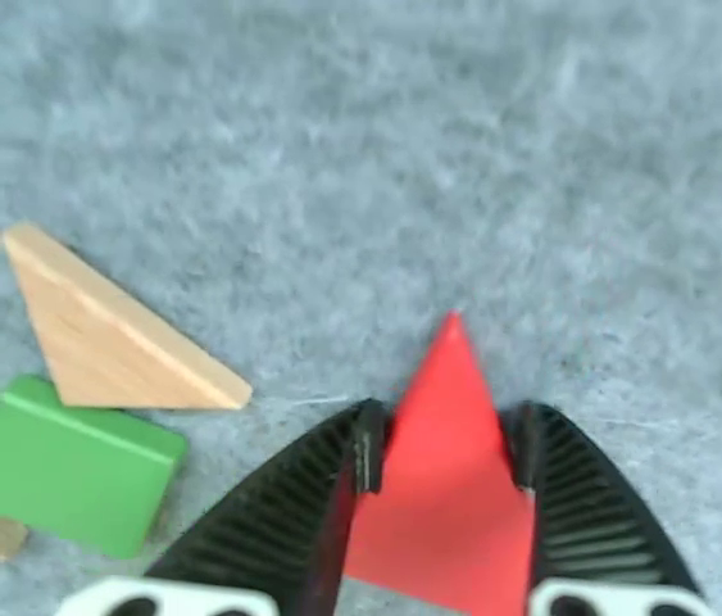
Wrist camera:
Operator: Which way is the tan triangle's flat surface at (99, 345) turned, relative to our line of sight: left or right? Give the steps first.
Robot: Normal (right, down, forward): [-0.15, 0.45, -0.88]
Result: left
